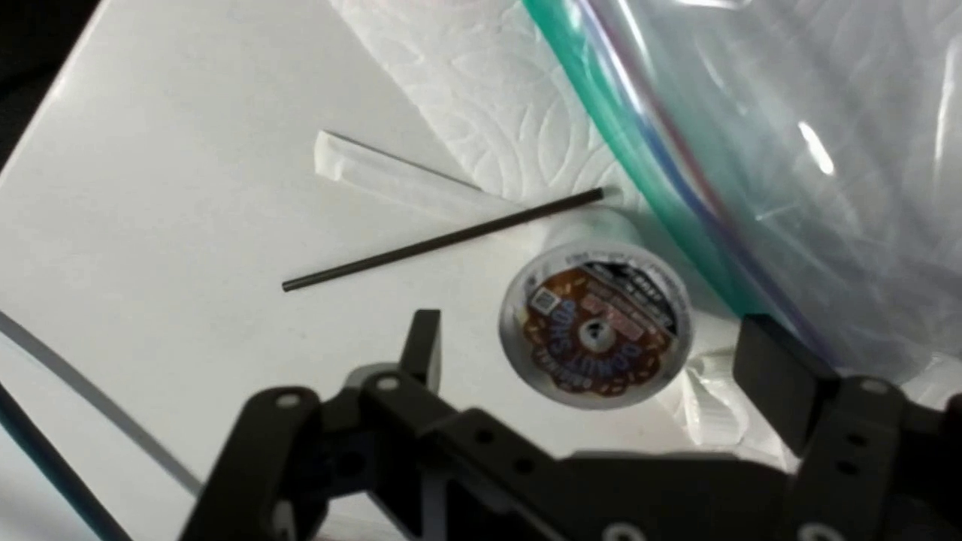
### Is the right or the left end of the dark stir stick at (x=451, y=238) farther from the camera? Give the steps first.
Ends: right (x=615, y=189); left (x=282, y=289)
Axis, left to right (right, down, forward): x=0.92, y=-0.25, z=-0.30
Result: The left end

